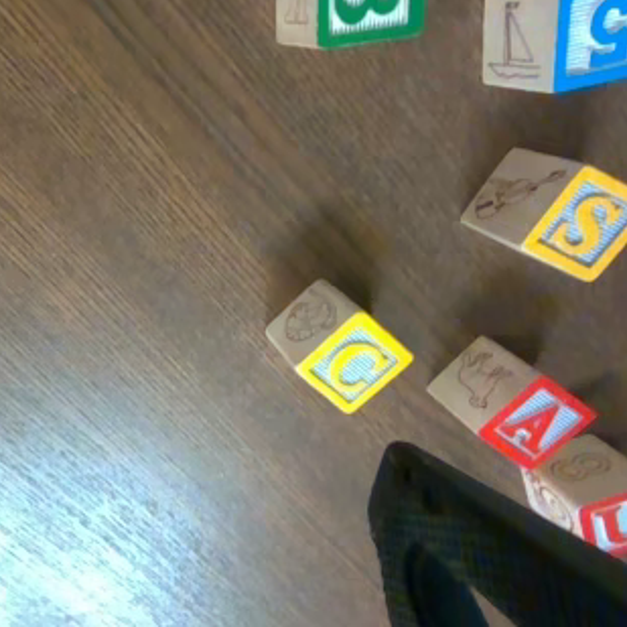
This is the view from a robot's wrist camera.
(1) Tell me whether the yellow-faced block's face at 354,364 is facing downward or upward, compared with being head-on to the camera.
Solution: down
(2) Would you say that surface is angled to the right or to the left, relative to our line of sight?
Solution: right
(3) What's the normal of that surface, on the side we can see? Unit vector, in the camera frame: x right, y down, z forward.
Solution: (0.39, 0.42, -0.82)
